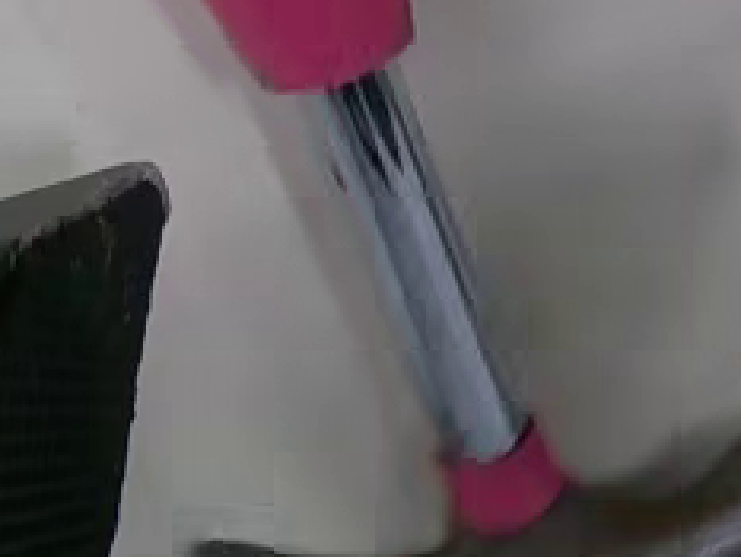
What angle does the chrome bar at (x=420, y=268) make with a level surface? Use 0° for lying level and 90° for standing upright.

3°.

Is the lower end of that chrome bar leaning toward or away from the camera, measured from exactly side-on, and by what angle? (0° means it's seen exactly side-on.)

Away from the camera by 26°.

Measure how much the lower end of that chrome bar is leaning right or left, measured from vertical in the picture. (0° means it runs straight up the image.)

Right by 20°.

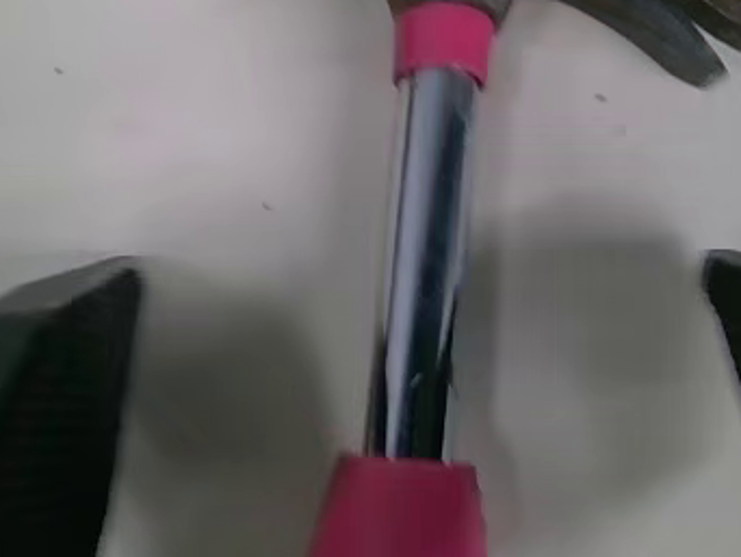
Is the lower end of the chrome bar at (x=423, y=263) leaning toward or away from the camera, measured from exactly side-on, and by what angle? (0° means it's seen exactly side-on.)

Toward the camera by 11°.

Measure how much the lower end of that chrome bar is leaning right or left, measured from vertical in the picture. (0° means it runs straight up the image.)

Left by 5°.

